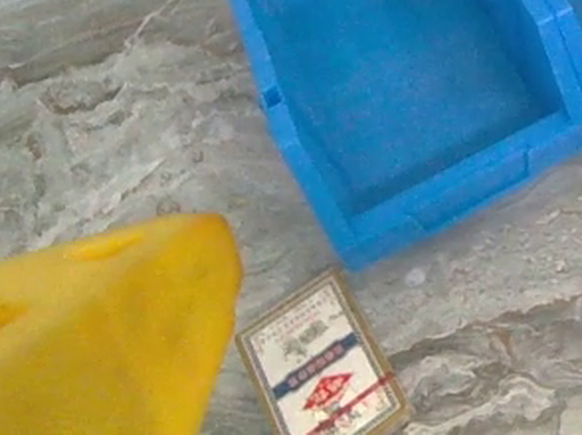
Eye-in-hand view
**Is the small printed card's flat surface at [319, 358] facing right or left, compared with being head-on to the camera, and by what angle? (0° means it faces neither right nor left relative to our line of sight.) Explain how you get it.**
Normal (right, down, forward): [-0.35, -0.41, -0.84]
Result: 20 deg left.

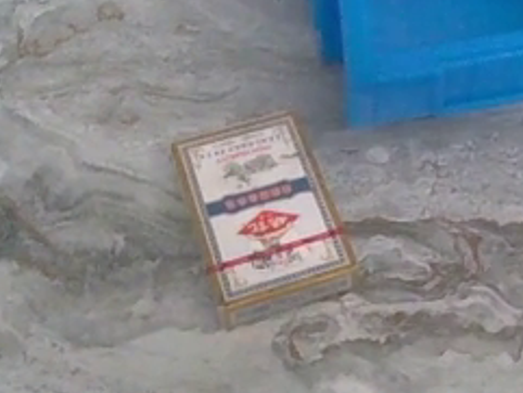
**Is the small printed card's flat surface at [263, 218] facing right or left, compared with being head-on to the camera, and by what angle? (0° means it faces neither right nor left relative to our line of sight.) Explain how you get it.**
Normal (right, down, forward): [-0.07, -0.55, -0.83]
Result: 5 deg left.

